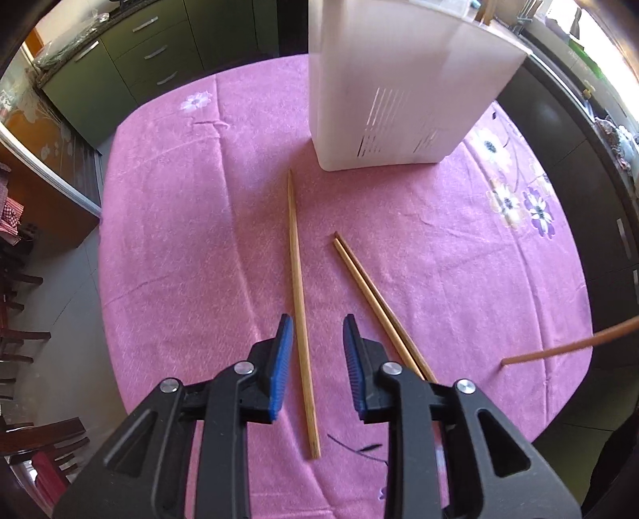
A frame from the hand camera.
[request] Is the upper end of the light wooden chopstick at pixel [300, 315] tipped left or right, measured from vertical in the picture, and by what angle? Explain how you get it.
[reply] Ends: upper [289, 169]; lower [316, 458]
Result: left by 5 degrees
